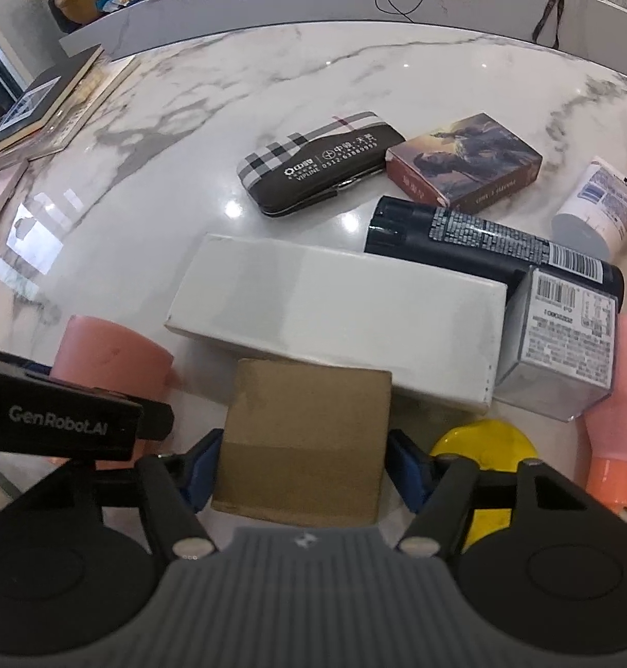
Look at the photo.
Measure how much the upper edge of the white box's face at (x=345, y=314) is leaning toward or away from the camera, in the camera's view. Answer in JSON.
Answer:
{"direction": "away", "degrees": 26}
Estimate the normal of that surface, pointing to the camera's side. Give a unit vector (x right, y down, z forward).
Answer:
(-0.19, -0.39, -0.90)
